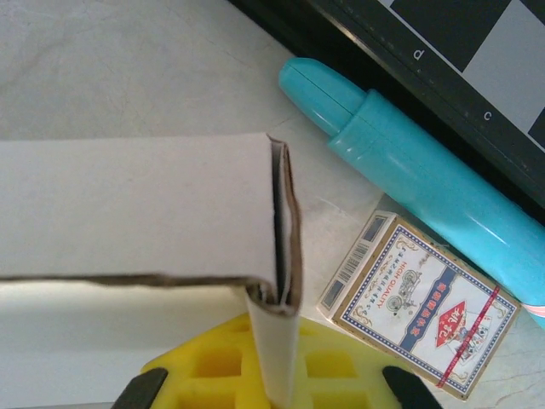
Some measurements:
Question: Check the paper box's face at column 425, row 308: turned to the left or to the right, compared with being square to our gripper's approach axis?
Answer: To the right.

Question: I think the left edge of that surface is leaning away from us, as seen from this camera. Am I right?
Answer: No.

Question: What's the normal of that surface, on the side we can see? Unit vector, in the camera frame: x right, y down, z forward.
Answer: [0.18, 0.05, -0.98]

